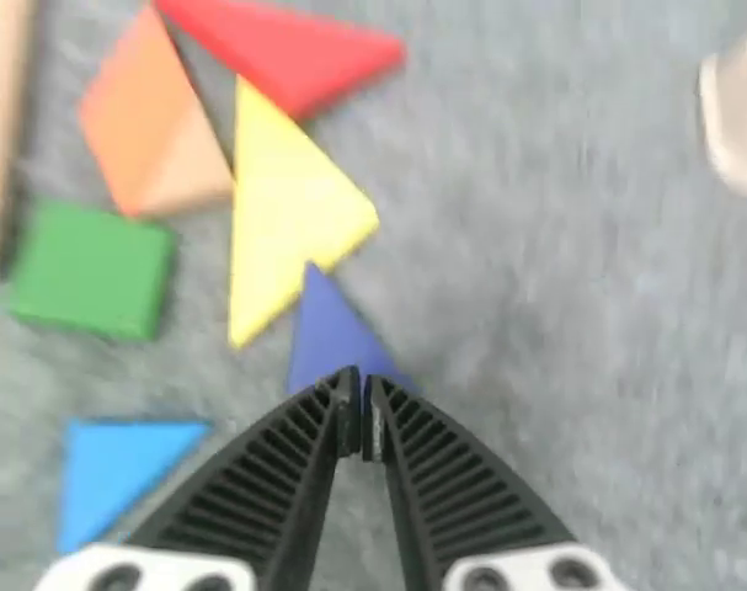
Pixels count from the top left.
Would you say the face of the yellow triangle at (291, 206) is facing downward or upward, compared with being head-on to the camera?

up

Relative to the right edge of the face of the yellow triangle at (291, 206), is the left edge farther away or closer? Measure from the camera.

closer

